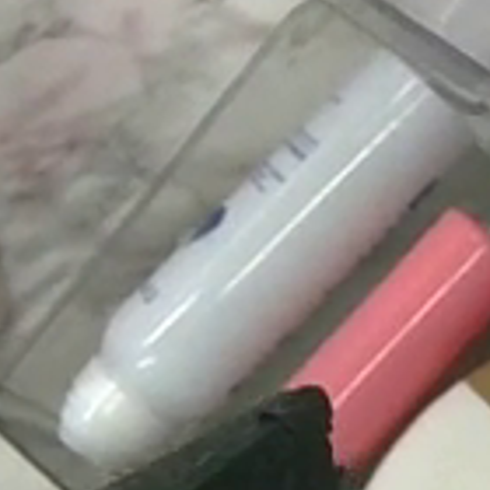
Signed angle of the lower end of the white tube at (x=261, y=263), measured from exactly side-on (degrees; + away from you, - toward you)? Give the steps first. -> Ends: lower (x=80, y=454); upper (x=428, y=87)
Axis, upper to lower (right, down, forward): x=-0.66, y=0.74, z=0.13
Result: 8
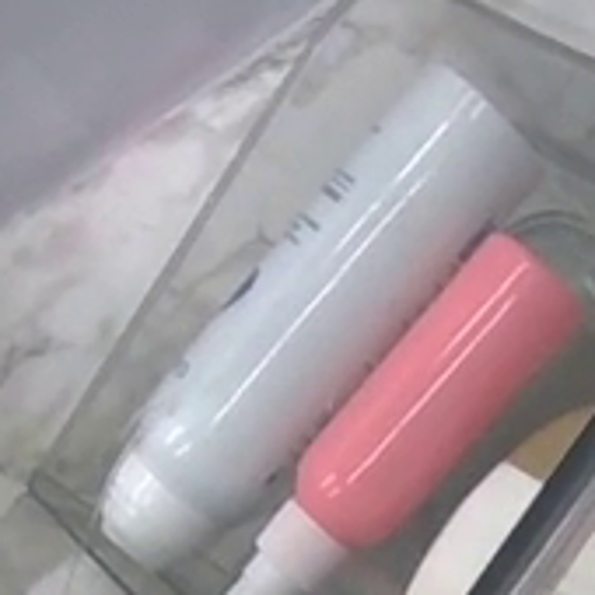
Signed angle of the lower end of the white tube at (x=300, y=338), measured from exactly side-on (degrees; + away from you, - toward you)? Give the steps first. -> Ends: lower (x=124, y=549); upper (x=493, y=108)
Axis, upper to lower (right, down, forward): x=-0.66, y=0.75, z=-0.04
Result: -1
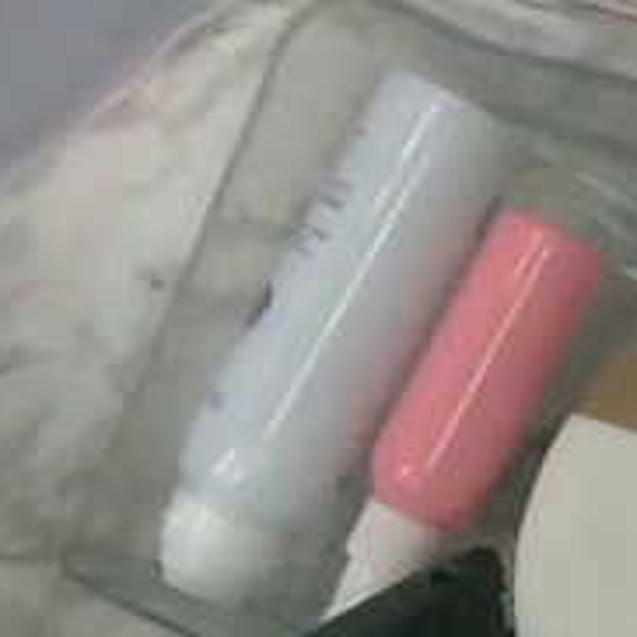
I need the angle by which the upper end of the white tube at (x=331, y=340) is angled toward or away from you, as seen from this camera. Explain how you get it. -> Ends: upper (x=462, y=100); lower (x=195, y=595)
Axis, lower to upper (right, down, forward): x=0.45, y=-0.89, z=-0.03
Result: 2 deg toward
